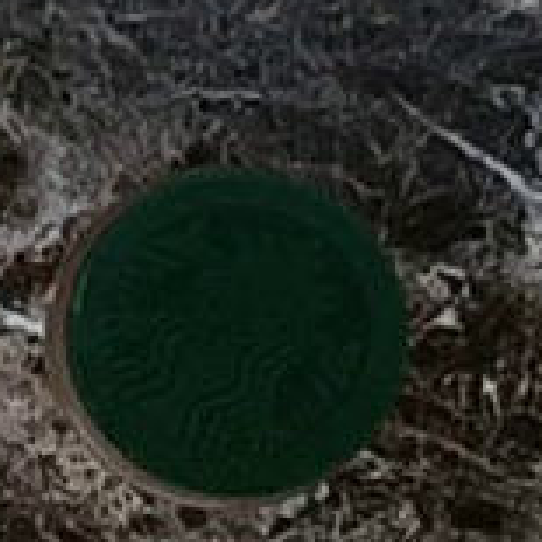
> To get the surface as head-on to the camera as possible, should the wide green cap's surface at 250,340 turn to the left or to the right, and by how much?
Turn it 2° left.
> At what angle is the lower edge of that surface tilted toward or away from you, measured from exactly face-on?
1° toward.
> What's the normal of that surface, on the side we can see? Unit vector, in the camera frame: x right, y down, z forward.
x=0.06, y=-0.08, z=-1.00
